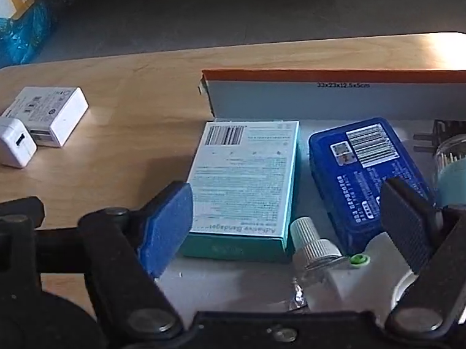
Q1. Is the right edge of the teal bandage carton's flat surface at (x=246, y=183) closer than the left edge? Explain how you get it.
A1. Normal (right, down, forward): [-0.20, -0.65, -0.73]
Result: Yes

